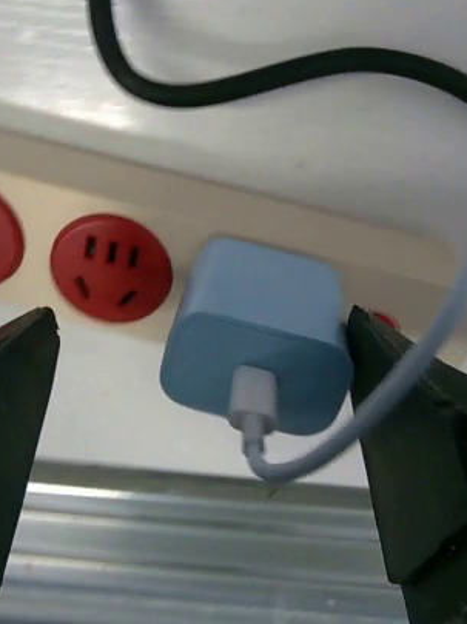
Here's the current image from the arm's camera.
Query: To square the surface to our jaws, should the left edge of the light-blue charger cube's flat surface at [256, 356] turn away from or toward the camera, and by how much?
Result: turn it 2 degrees toward the camera
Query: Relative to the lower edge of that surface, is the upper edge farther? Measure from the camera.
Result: no
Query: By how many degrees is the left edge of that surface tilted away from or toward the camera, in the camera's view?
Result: 0 degrees
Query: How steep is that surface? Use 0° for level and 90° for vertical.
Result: 3 degrees
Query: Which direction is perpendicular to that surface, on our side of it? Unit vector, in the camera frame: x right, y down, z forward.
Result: [-0.03, 0.46, -0.89]
